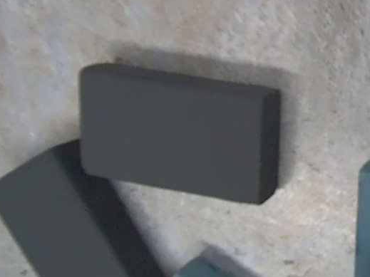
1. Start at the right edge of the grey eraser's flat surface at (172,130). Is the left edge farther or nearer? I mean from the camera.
farther
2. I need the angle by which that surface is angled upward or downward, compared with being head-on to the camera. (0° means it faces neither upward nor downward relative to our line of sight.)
17° downward
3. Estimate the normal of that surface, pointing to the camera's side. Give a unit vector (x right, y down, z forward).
[-0.56, 0.25, -0.79]
